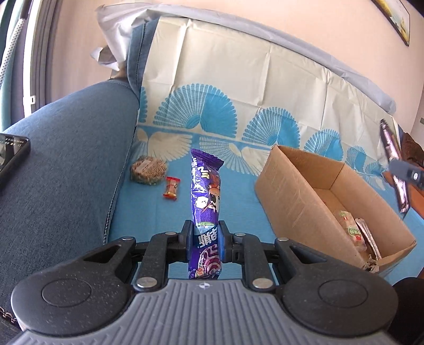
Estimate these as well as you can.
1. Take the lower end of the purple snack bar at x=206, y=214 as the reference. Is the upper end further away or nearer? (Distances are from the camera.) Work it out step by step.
Ends: upper x=206, y=148; lower x=205, y=279
Axis, lower to upper (right, down, forward): [-0.01, -0.91, 0.42]
Result: Further away
